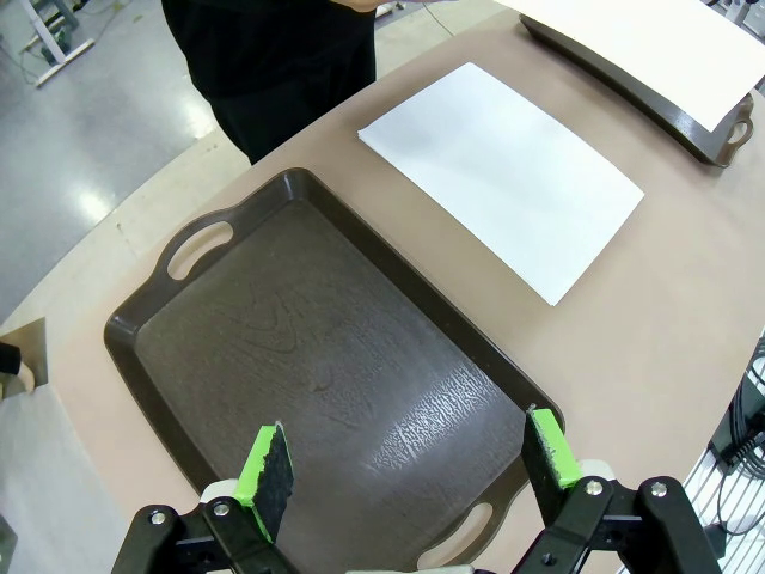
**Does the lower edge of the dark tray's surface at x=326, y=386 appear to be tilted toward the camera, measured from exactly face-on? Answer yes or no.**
Yes

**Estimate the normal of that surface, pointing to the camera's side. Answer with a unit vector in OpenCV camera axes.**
x=-0.03, y=-0.36, z=-0.93

